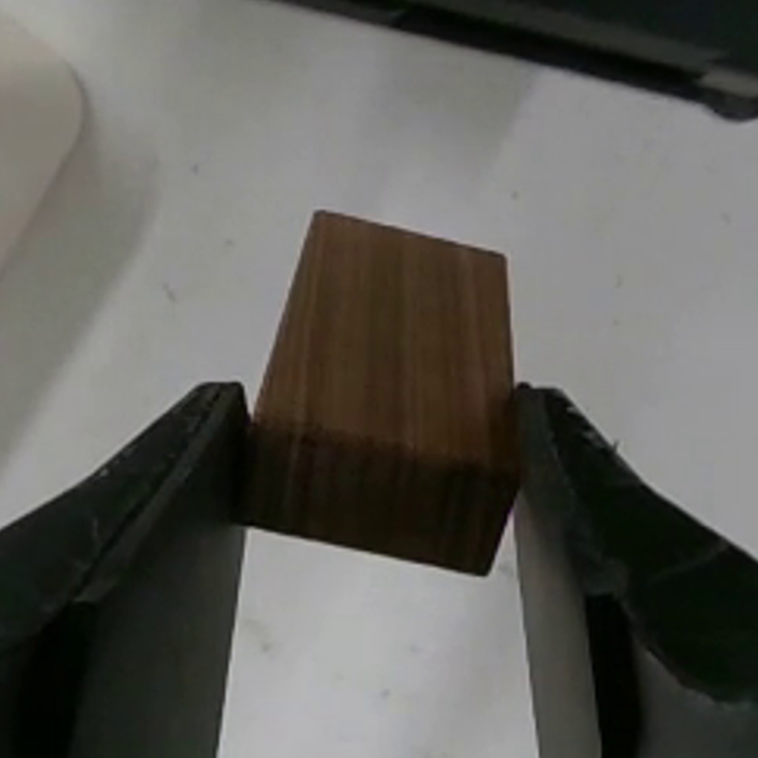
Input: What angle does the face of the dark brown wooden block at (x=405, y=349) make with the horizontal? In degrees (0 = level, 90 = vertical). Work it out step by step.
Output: Normal (right, down, forward): (0.18, -0.84, -0.52)
Up: (-0.25, 0.28, -0.93)
Result: 78°
